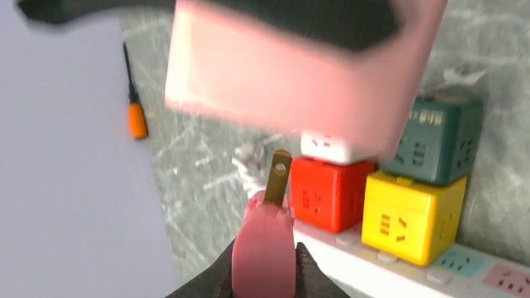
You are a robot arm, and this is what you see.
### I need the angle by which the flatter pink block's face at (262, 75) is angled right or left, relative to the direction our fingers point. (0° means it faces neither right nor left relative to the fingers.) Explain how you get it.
Normal (right, down, forward): [-0.01, 0.21, -0.98]
Fingers: [0.05, -0.67, 0.74]
Result: right by 4°

